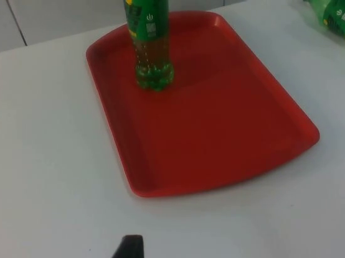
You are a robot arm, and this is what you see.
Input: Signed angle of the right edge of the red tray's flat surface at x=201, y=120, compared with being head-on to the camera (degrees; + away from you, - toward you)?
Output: 0
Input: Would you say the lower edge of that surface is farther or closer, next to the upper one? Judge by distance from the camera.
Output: closer
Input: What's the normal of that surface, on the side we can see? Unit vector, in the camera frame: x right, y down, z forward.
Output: [-0.05, -0.69, -0.73]
